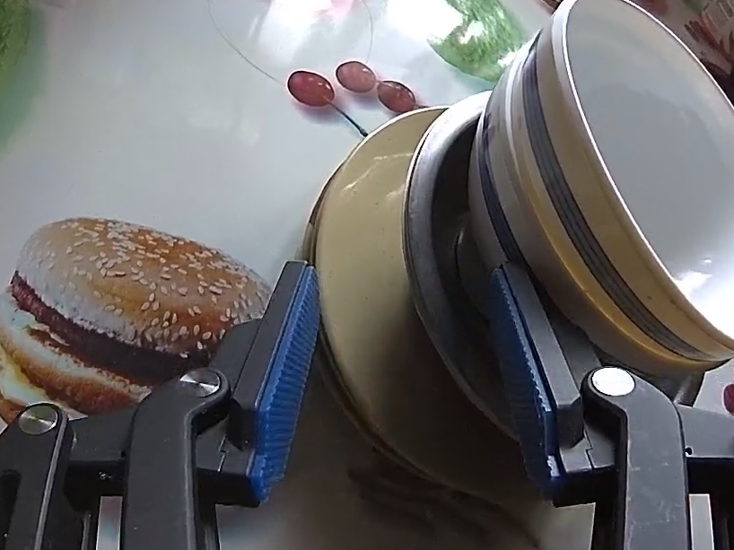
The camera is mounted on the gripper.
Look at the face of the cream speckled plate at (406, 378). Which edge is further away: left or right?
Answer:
the right edge
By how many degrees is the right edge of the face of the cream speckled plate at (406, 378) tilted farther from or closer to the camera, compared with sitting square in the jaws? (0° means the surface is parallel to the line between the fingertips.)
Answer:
farther from the camera by 29 degrees
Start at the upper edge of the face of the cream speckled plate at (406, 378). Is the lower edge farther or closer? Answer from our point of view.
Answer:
closer
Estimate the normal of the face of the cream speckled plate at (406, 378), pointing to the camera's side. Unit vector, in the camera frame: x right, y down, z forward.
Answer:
[0.45, -0.34, -0.83]
